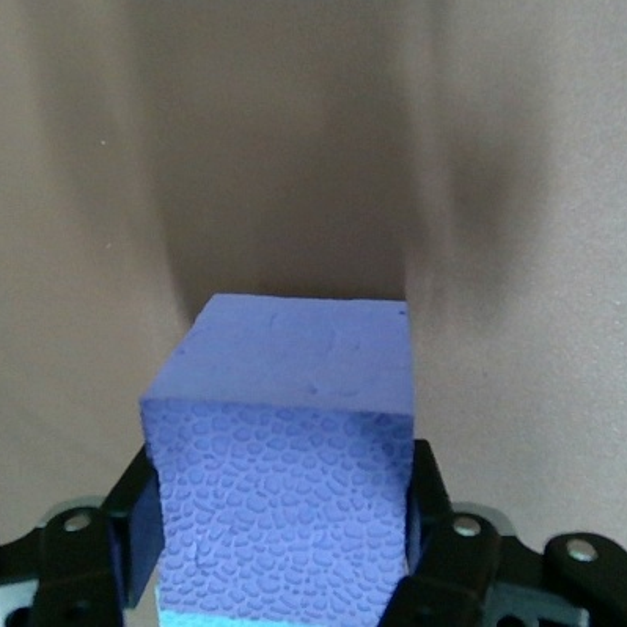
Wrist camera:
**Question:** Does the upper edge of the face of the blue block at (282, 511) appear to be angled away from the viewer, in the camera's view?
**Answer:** Nope

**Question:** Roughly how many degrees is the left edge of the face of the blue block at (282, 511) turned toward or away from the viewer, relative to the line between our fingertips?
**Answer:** 5° away

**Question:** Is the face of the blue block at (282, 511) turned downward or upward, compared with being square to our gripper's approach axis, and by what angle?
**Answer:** 7° down

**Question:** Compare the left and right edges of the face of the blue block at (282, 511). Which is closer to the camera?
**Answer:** Right

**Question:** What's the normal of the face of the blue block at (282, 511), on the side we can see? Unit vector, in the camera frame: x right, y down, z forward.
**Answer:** x=-0.11, y=0.30, z=-0.95

